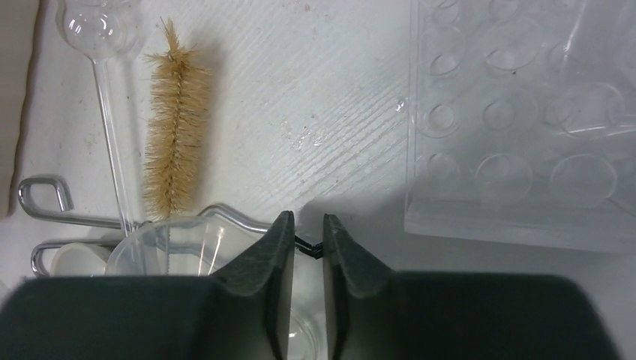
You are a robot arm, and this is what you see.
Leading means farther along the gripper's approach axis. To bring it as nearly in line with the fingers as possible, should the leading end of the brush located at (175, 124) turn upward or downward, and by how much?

Turn it down by 47 degrees

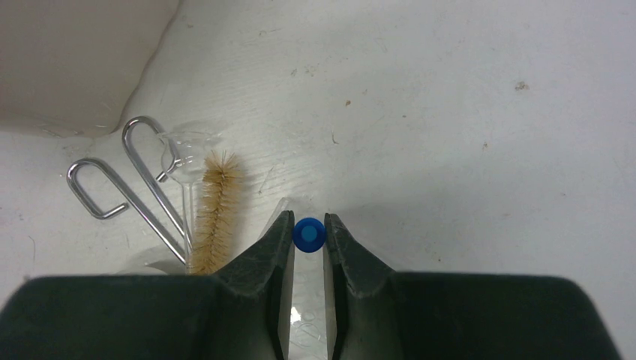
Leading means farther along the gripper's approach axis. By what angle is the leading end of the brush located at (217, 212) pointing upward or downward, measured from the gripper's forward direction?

Up by 40 degrees

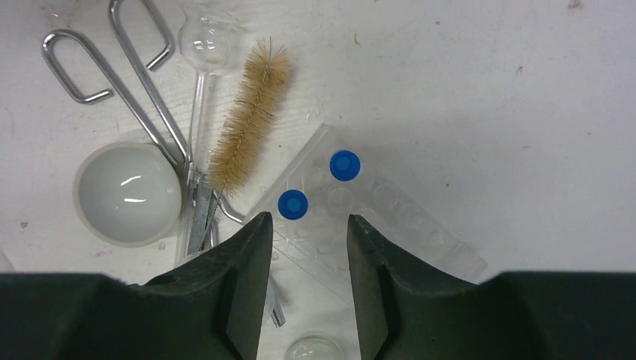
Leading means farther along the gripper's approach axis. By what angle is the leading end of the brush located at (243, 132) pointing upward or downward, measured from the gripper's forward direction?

Up by 40 degrees

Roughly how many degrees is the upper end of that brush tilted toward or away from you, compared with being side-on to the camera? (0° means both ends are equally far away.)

Away by 4 degrees

